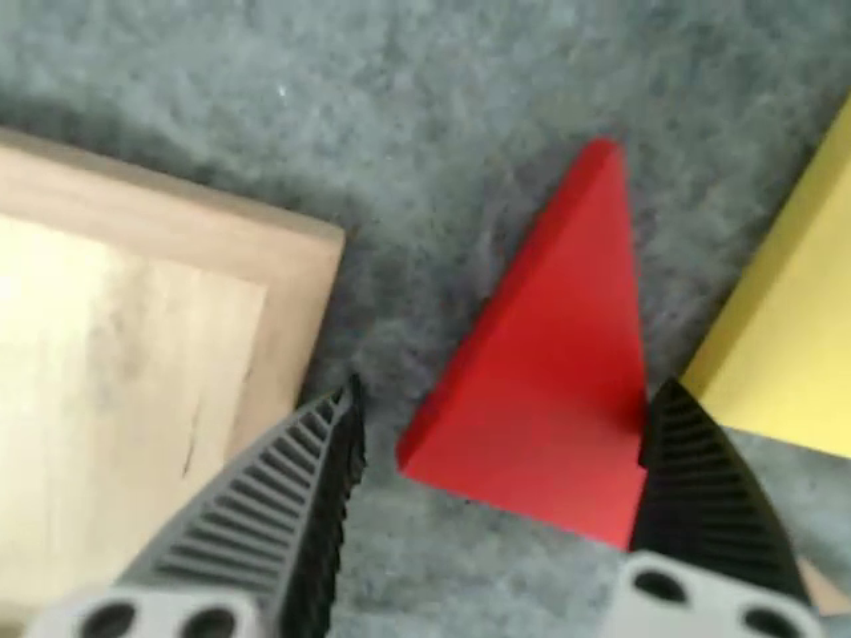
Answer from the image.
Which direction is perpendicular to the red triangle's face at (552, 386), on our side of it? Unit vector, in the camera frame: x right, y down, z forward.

x=0.11, y=0.40, z=-0.91

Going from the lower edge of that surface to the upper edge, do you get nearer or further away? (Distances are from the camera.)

Nearer

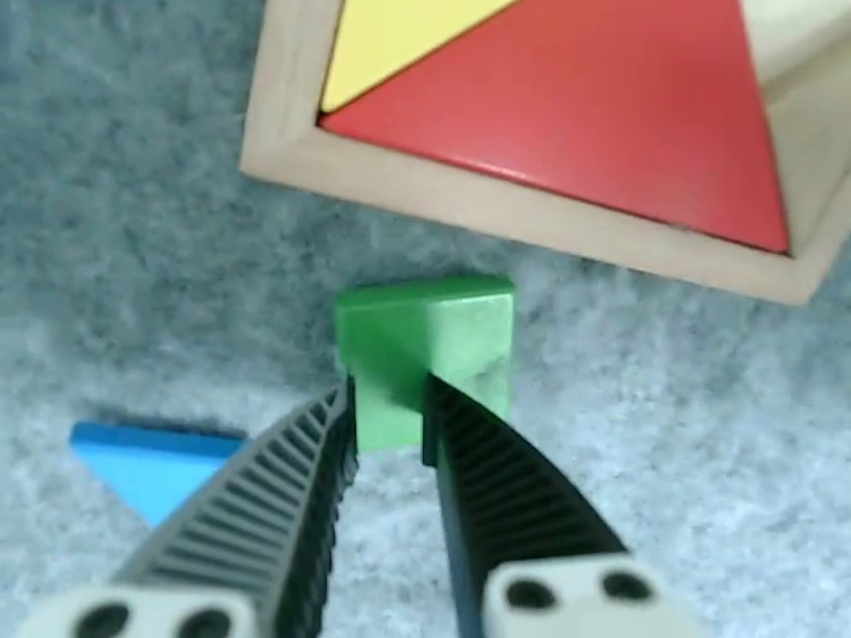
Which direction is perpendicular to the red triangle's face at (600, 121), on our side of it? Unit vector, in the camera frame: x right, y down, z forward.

x=0.28, y=0.44, z=-0.85

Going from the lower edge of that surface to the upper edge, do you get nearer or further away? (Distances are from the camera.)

Nearer

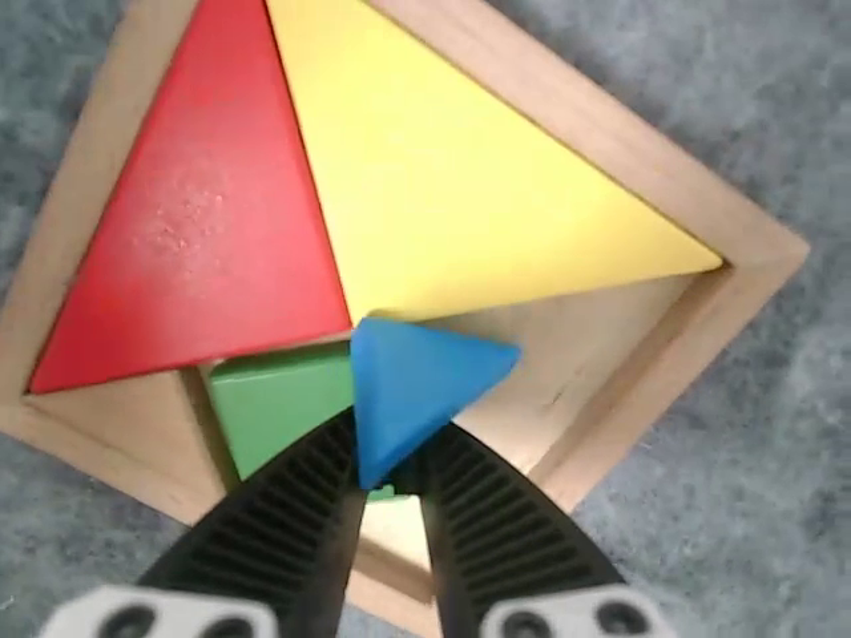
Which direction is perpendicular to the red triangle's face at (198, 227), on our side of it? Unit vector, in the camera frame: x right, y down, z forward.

x=-0.02, y=0.36, z=-0.93

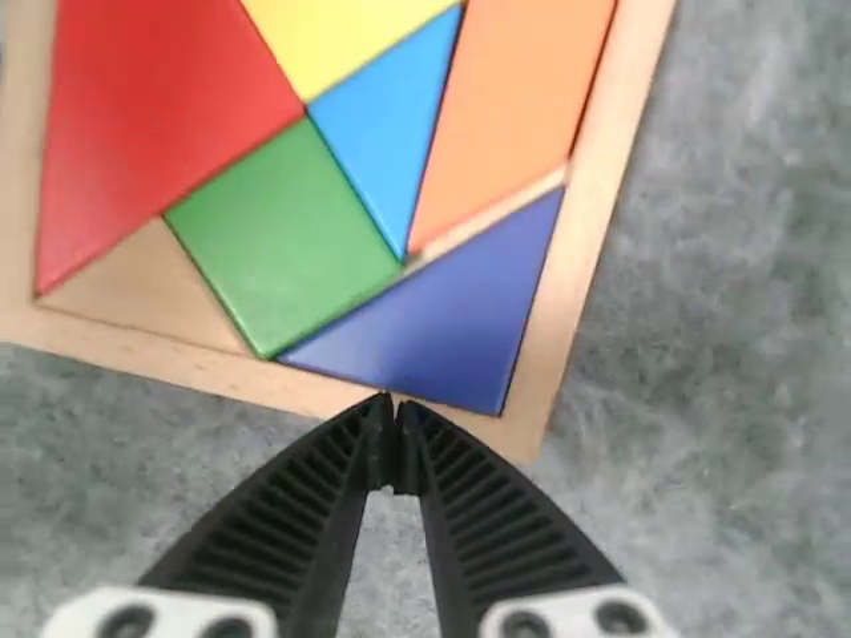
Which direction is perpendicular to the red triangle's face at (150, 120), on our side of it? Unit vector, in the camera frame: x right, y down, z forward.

x=-0.06, y=0.19, z=-0.98

